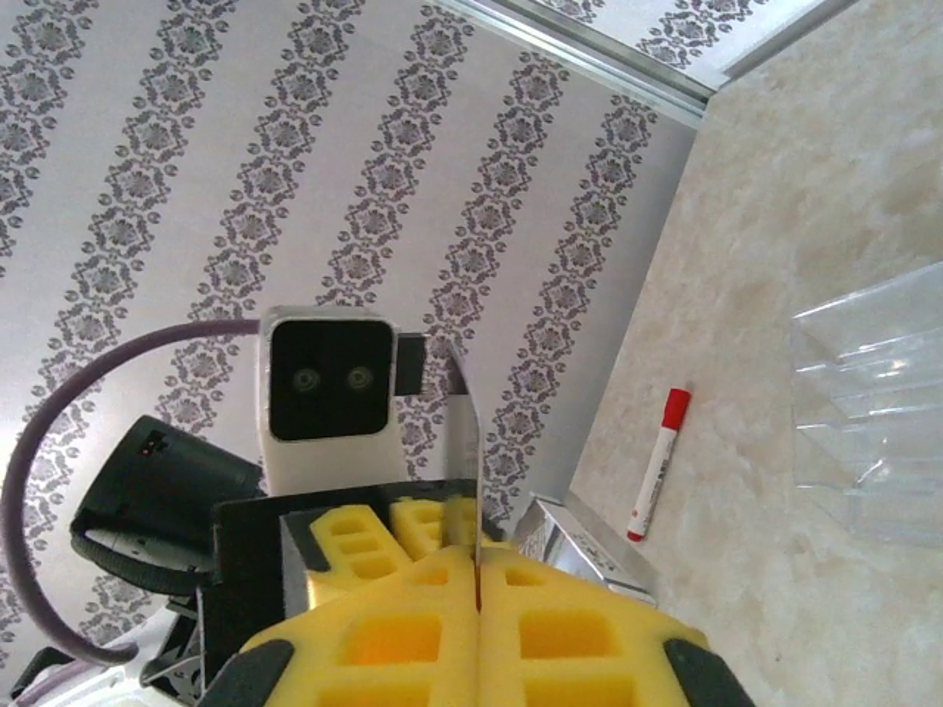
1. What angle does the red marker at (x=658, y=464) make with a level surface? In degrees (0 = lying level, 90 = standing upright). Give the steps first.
Ends: upper (x=682, y=388); lower (x=632, y=541)
Axis, lower to upper (right, down, forward): [0.33, -0.94, 0.07]
Up: [-0.93, -0.34, -0.17]
Result: 0 degrees
